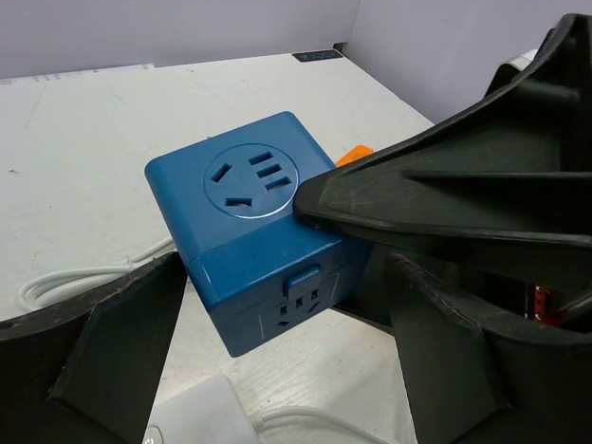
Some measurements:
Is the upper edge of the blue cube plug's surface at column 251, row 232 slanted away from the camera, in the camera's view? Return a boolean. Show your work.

Normal (right, down, forward): (0.03, -0.53, -0.85)
Result: True

